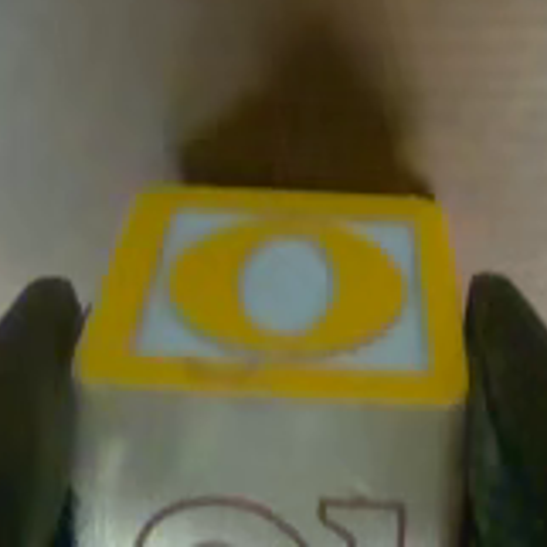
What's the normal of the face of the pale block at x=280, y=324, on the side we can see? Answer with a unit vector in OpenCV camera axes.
[0.01, -0.79, -0.61]
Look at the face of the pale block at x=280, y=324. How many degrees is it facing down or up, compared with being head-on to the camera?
Up by 50°
